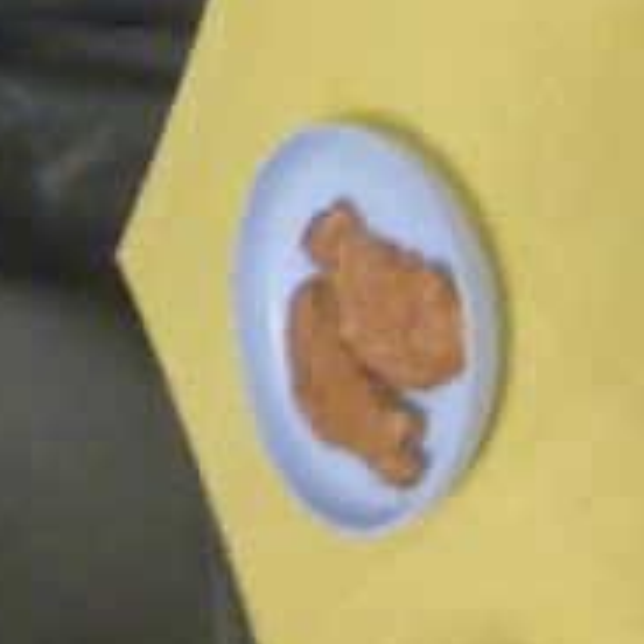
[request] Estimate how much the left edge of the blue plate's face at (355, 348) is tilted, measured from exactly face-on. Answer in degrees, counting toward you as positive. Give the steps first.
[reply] Normal (right, down, forward): x=-0.83, y=0.06, z=-0.55
Result: -55
